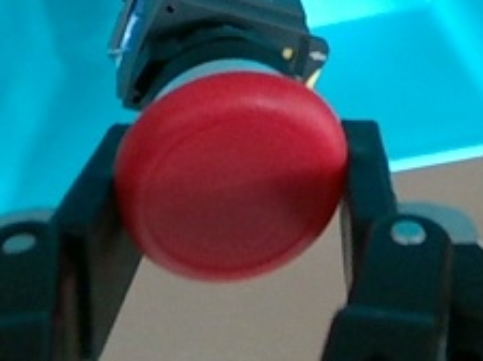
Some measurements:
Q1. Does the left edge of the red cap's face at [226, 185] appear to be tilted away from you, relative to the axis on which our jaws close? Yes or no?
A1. no

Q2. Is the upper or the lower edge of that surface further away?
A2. the lower edge

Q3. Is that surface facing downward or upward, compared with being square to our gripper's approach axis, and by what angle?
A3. downward by 8°

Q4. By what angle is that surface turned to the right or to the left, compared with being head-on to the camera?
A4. to the right by 6°

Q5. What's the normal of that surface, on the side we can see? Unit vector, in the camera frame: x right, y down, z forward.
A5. (0.10, 0.55, -0.83)

